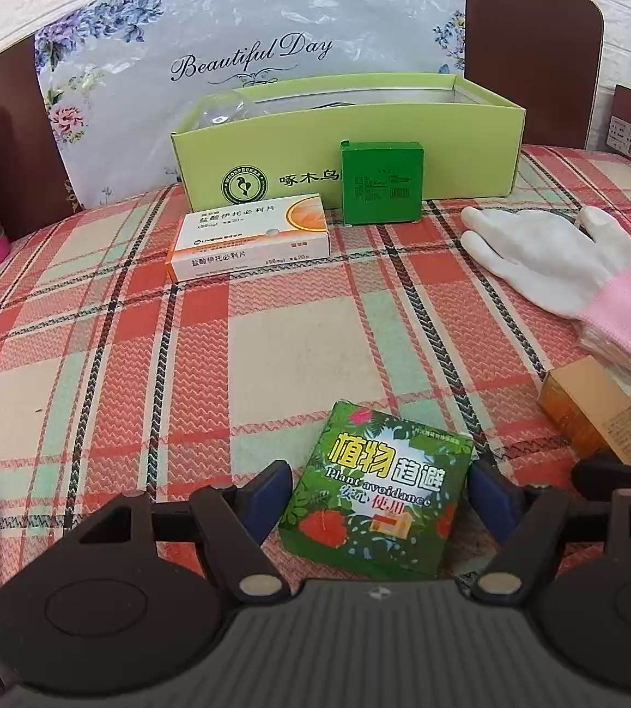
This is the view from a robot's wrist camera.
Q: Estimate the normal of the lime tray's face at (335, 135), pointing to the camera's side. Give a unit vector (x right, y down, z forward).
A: (0.11, 0.75, -0.65)
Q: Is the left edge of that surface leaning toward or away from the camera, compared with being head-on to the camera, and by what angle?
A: 7° toward the camera
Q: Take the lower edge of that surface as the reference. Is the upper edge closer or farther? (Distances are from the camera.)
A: closer
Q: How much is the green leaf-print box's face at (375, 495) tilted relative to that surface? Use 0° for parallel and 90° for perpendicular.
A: 89°
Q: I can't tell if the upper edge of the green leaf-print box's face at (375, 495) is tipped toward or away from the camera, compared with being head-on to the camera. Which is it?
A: away from the camera
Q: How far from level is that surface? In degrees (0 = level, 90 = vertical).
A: 1°
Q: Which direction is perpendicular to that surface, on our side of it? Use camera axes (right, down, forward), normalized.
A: (-0.12, -0.66, -0.74)
